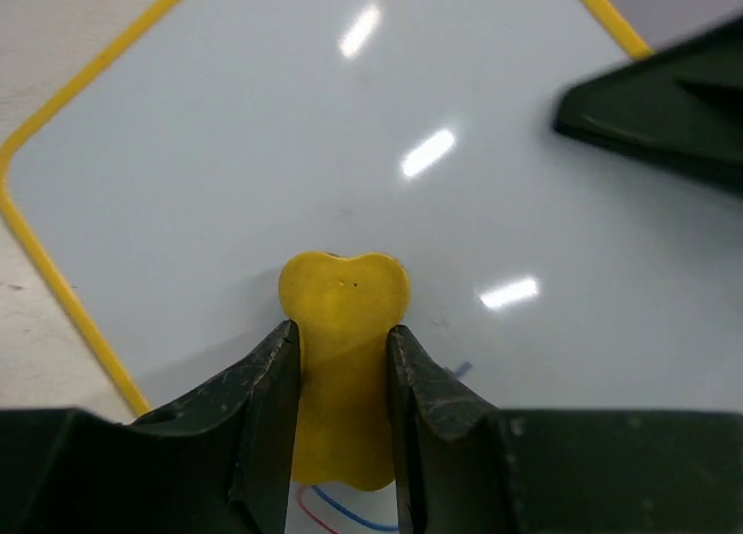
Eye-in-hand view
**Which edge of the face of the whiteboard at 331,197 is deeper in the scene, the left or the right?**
left

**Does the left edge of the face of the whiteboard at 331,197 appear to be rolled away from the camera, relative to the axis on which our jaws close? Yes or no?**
yes

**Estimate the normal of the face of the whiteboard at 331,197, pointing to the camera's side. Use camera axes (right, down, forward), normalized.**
(-0.20, 0.02, -0.98)

